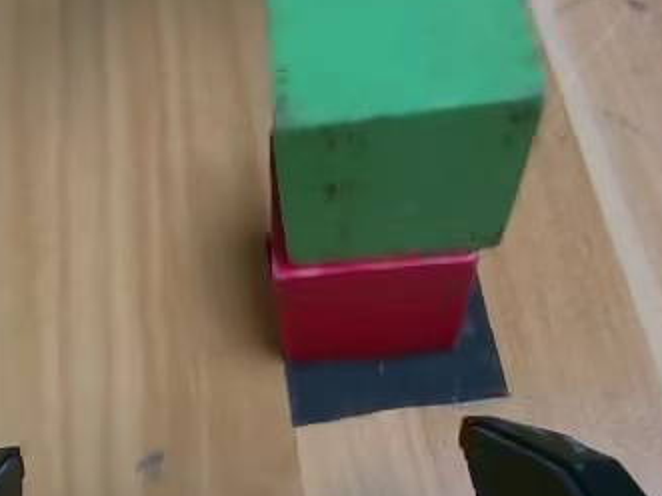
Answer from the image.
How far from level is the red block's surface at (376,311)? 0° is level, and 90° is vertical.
89 degrees
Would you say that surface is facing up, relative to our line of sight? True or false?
False
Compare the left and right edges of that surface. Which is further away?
Right
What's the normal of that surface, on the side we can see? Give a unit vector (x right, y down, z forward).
(0.08, 0.83, -0.56)
